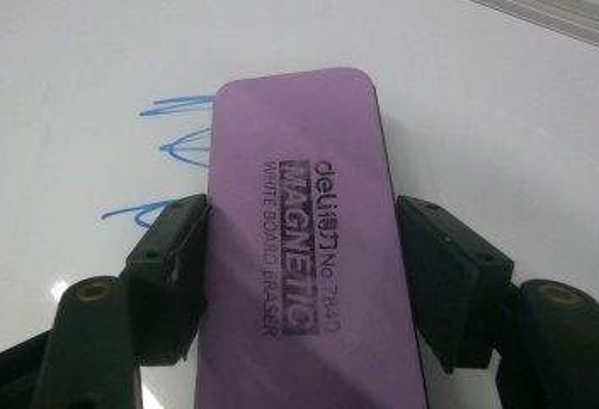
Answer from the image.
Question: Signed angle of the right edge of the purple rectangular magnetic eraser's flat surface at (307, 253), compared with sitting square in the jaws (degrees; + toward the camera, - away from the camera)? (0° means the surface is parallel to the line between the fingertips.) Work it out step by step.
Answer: Normal (right, down, forward): x=-0.05, y=-0.33, z=-0.94
Line between the fingertips: x=0.99, y=0.01, z=0.10
Result: 8

